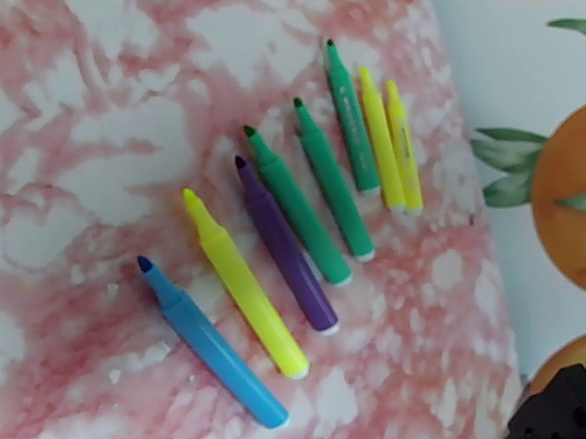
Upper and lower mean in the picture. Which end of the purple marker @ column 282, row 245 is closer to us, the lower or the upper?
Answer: The upper end.
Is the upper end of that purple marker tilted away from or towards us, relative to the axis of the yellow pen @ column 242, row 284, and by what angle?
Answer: Away from us by 3°.
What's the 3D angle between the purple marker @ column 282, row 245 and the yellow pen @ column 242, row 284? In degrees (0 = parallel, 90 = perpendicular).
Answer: 3°.
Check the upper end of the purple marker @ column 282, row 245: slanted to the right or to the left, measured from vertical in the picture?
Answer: To the left.
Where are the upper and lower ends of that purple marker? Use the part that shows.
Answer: column 237, row 156 and column 329, row 333
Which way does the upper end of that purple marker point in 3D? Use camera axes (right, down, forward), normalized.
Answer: x=-0.43, y=-0.86, z=-0.28
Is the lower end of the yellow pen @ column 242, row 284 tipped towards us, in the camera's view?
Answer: No.
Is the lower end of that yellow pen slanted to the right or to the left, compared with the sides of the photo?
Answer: To the right.
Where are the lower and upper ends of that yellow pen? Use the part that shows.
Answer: column 301, row 378 and column 185, row 189
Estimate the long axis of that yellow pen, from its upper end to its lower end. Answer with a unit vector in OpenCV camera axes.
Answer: x=0.45, y=0.83, z=0.33
